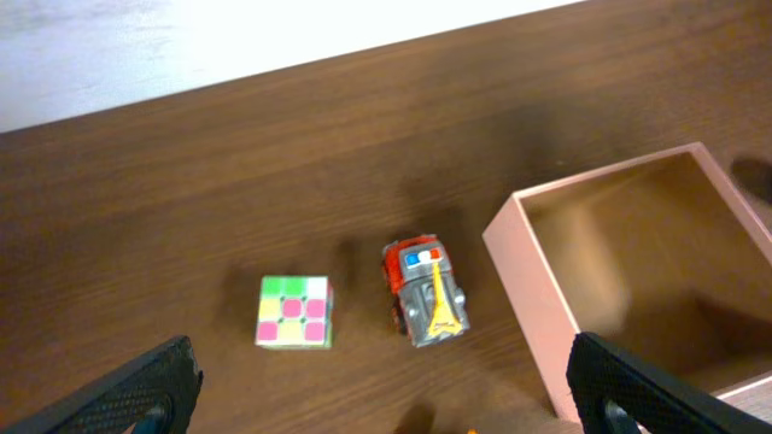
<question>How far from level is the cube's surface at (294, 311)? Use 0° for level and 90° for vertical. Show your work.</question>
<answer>Normal (right, down, forward): (0.02, -0.37, -0.93)
Up: (0.01, -0.40, -0.92)
Result: 1 degree.</answer>
